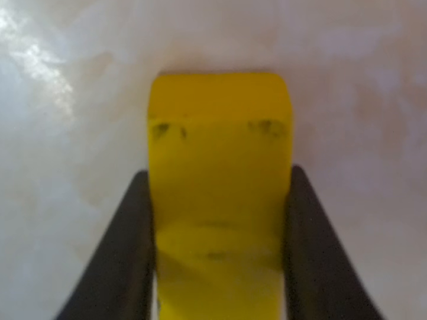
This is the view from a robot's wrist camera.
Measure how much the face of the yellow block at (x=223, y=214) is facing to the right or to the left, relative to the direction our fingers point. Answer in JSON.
{"direction": "right", "degrees": 1}

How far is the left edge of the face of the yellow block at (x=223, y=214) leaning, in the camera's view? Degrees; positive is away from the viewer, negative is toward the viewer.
-4

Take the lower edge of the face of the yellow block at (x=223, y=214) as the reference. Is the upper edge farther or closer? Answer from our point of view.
closer

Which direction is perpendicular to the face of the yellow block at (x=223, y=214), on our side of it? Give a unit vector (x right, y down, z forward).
x=0.03, y=0.62, z=-0.79

